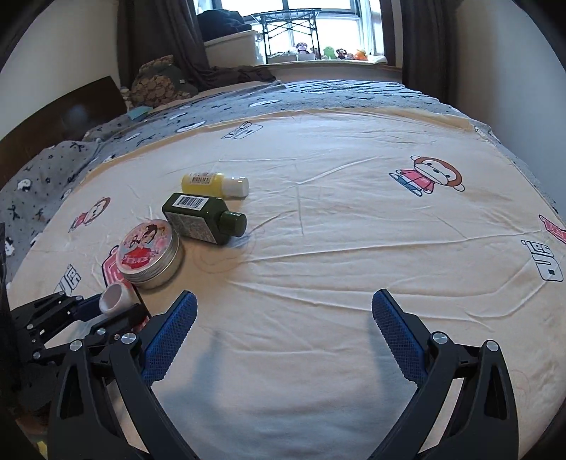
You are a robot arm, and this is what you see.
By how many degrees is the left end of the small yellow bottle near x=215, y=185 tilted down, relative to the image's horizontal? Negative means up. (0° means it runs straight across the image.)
-7

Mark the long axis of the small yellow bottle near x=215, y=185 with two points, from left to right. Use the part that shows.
x=181, y=182 and x=248, y=190

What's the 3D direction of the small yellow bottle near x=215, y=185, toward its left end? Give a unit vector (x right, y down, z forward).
(-0.98, -0.17, 0.05)

